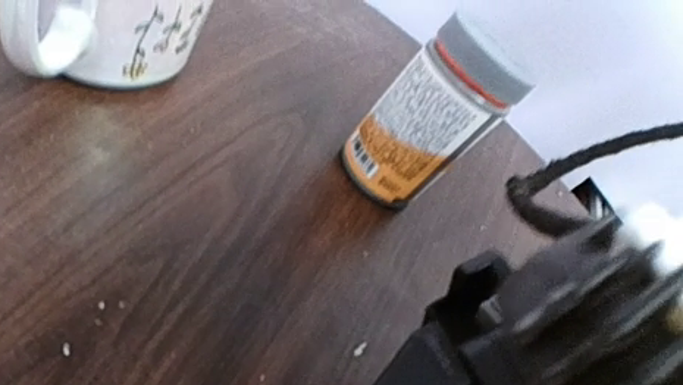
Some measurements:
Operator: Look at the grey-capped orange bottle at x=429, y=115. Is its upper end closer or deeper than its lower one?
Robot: closer
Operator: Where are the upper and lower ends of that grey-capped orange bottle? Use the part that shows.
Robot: x=499, y=42 and x=361, y=187
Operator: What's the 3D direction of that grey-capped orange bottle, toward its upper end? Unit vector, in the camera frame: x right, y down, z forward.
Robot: [0.53, -0.60, -0.60]
